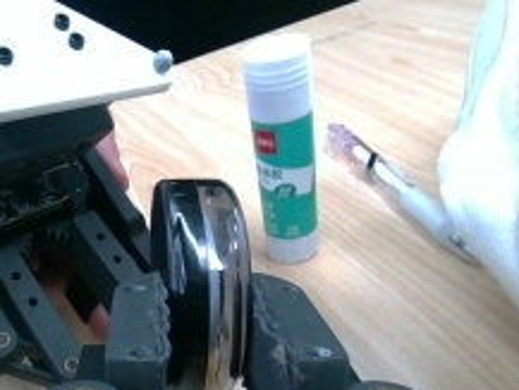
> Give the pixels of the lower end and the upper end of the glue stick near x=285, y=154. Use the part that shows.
x=294, y=262 and x=275, y=36
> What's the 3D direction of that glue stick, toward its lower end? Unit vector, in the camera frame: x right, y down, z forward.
x=0.12, y=0.85, z=0.51
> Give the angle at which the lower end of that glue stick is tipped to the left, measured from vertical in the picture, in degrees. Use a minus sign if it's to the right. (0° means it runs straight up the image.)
-5
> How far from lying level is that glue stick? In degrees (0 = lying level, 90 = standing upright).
89°.
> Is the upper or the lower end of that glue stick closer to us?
The upper end.
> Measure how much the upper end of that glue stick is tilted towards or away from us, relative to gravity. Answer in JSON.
{"direction": "none", "degrees": 0}
